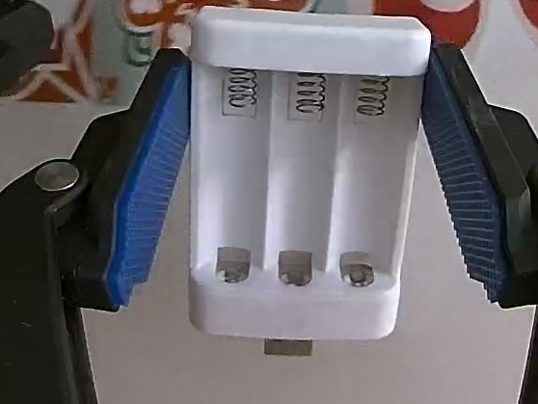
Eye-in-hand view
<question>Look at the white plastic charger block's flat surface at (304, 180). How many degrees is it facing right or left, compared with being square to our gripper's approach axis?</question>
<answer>Left by 5 degrees.</answer>
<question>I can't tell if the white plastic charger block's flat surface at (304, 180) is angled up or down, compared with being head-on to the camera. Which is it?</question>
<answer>Down.</answer>
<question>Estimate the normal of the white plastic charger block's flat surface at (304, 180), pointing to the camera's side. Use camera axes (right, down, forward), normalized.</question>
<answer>x=-0.15, y=0.40, z=-0.90</answer>
